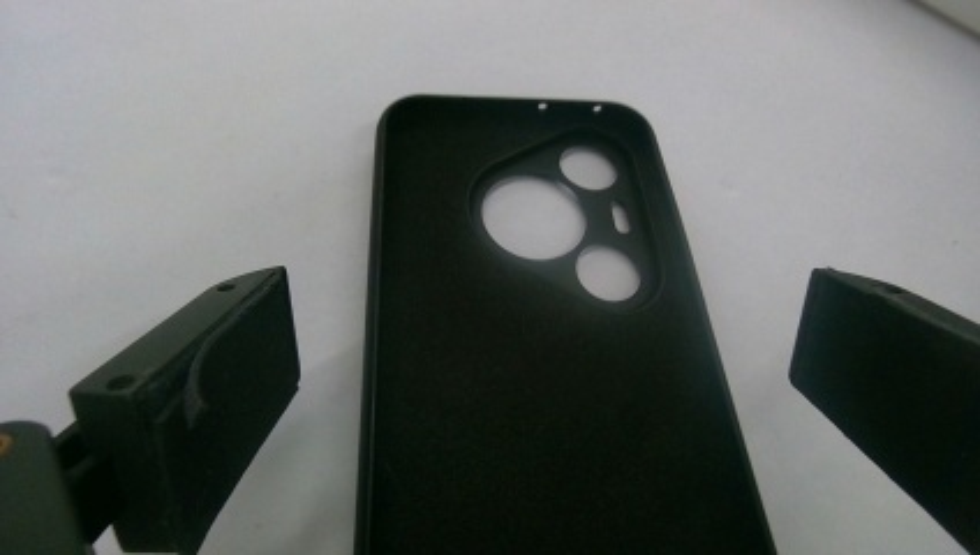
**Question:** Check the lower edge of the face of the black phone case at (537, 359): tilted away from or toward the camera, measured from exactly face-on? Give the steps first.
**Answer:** Normal (right, down, forward): (0.12, -0.50, -0.86)
Result: Toward

